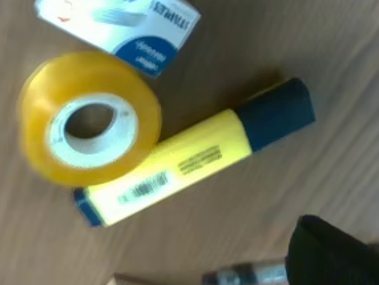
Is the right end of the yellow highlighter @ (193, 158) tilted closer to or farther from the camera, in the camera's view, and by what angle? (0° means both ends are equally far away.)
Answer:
4° farther from the camera
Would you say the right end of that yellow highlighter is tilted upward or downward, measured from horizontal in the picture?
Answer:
Upward
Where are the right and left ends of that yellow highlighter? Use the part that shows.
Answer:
(309, 92) and (84, 219)
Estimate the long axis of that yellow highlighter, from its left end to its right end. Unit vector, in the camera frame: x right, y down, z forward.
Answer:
[0.86, -0.50, 0.08]
